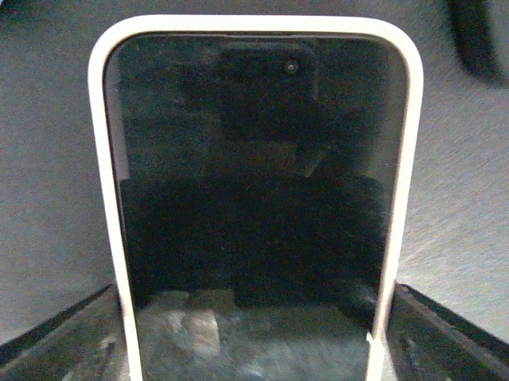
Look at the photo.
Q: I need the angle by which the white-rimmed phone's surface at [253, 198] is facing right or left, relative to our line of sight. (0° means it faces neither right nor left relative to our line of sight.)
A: right by 3°
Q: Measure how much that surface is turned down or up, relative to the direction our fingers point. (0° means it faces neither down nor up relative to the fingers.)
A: up by 11°
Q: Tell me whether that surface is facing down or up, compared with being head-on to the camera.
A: down
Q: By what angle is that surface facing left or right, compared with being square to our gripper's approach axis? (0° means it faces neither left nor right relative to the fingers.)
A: right by 4°
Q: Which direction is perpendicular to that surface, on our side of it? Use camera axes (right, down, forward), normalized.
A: [0.05, 0.25, -0.97]
